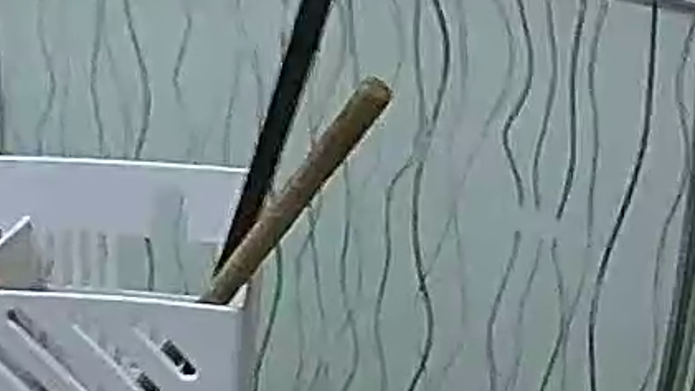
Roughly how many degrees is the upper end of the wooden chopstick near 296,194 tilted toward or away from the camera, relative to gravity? 30° toward the camera
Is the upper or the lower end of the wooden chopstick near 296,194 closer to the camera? the upper end
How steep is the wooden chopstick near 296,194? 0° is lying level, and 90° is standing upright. 51°
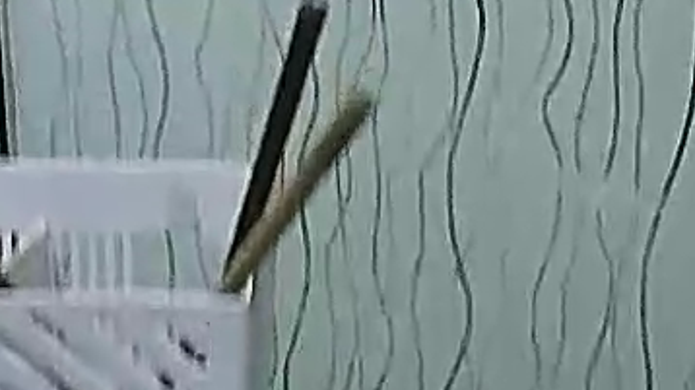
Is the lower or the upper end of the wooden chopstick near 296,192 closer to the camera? the upper end
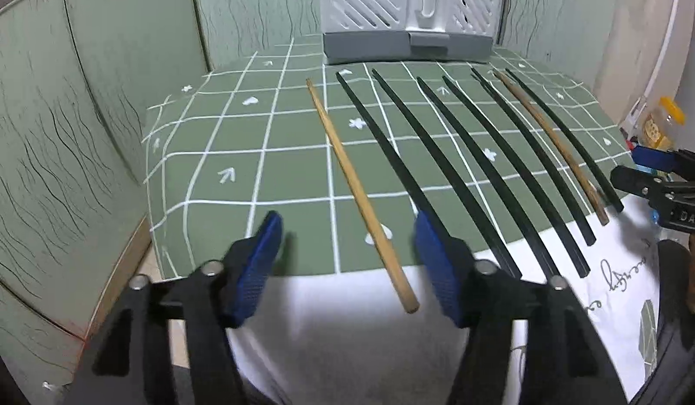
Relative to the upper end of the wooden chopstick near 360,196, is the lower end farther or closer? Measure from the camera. closer
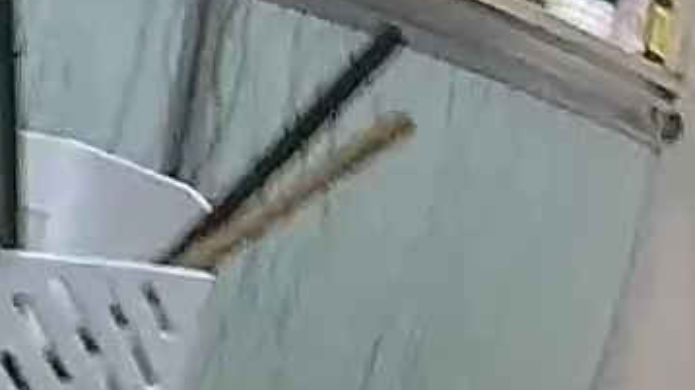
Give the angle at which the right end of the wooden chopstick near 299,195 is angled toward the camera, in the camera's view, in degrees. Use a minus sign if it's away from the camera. 6
